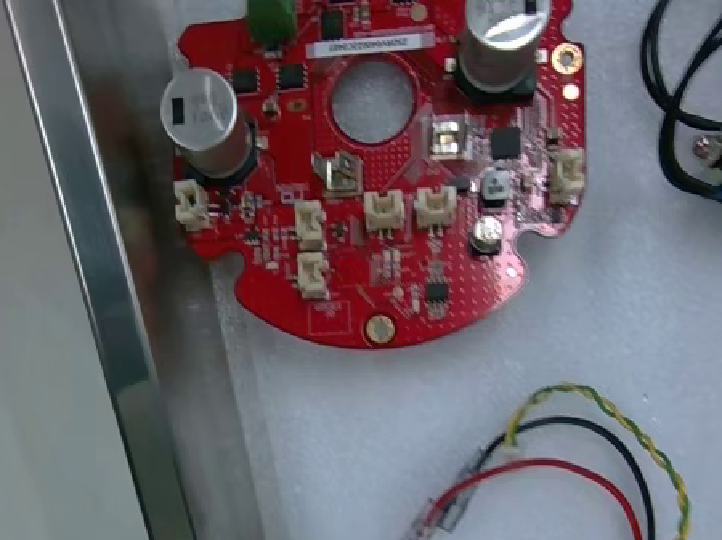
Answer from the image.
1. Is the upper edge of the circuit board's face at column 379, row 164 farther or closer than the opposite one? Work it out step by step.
Normal (right, down, forward): [-0.06, -0.26, -0.96]
Result: Farther.
